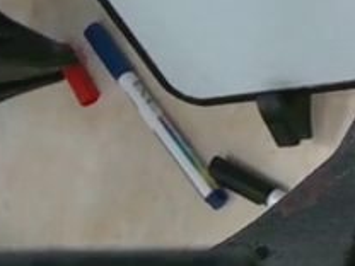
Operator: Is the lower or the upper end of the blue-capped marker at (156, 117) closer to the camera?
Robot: lower
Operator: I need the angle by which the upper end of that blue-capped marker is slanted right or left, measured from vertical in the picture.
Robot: 36° left
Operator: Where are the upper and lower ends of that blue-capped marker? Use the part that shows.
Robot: (89, 25) and (221, 207)
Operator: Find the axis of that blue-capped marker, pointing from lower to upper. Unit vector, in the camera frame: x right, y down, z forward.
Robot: [-0.52, -0.72, 0.46]
